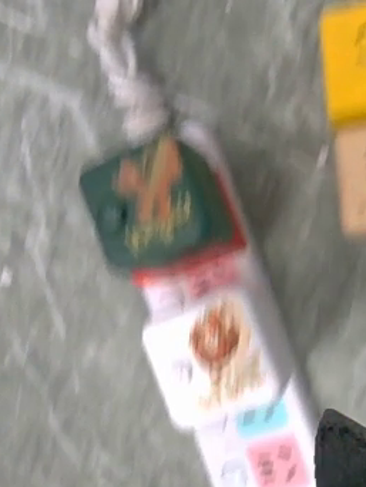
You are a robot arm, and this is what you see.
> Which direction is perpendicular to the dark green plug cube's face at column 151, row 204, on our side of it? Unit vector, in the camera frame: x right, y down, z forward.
[-0.27, -0.04, -0.96]
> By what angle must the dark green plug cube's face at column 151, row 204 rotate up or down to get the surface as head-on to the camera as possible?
Turn it down by 6°
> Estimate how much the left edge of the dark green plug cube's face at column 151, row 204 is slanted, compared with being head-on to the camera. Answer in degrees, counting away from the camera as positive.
19
